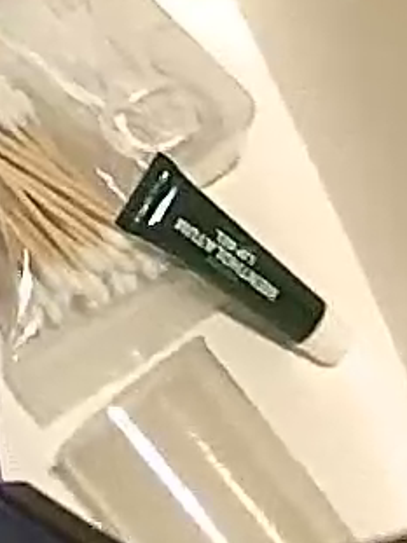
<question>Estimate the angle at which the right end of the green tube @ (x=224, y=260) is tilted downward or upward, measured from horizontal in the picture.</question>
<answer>downward by 40°</answer>
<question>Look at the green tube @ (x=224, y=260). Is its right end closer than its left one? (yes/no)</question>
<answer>no</answer>
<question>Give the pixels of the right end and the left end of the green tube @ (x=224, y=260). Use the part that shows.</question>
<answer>(x=315, y=337) and (x=131, y=185)</answer>
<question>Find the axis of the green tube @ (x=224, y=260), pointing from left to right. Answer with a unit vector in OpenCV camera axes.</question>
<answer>x=0.75, y=0.59, z=0.30</answer>
